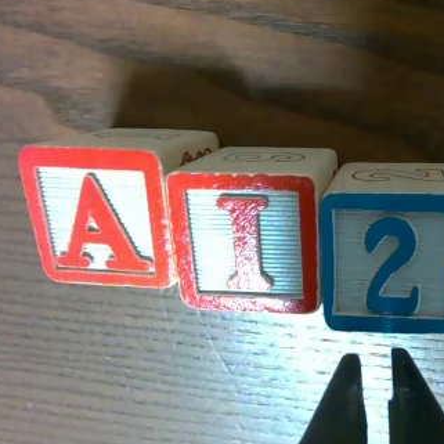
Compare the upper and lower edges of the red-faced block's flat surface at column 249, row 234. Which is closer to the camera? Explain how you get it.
Normal (right, down, forward): (-0.38, 0.32, -0.87)
Result: Upper
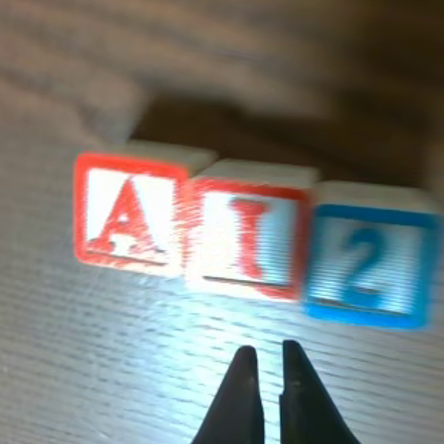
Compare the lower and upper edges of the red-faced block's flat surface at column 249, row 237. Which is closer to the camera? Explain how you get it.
Normal (right, down, forward): (-0.23, 0.24, -0.94)
Result: Upper
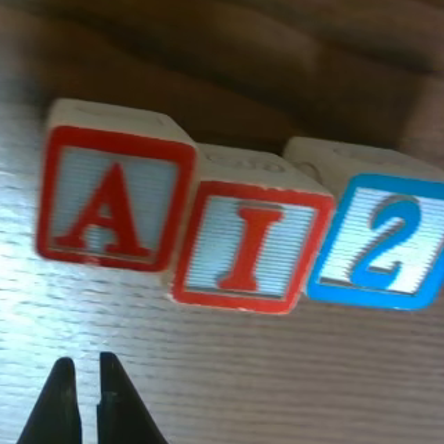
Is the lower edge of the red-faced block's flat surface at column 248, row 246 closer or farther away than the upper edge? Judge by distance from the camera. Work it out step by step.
Normal (right, down, forward): (0.28, 0.39, -0.88)
Result: Farther away
